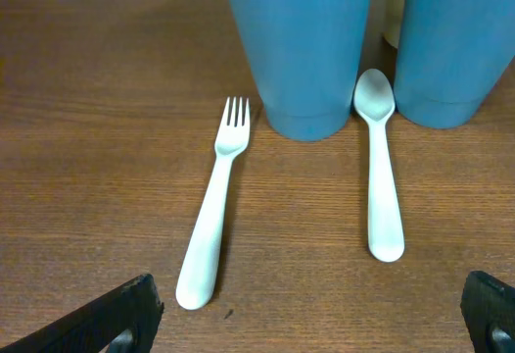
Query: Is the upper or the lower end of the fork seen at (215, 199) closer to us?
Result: Lower
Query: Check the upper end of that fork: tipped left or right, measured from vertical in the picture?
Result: Right
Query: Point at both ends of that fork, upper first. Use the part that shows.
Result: (241, 97) and (188, 309)
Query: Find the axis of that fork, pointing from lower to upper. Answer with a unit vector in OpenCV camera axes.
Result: (0.15, -0.83, 0.54)
